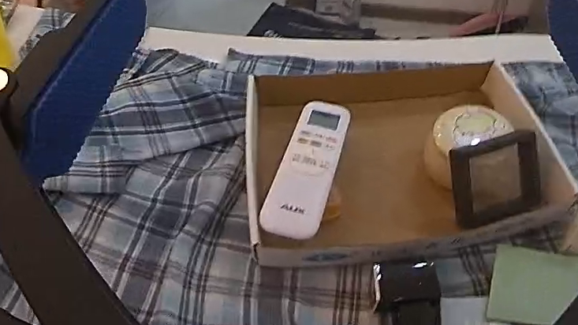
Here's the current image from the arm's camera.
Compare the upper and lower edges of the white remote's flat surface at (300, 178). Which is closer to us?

lower

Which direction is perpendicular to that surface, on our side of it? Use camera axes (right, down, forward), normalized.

[0.07, -0.63, -0.78]

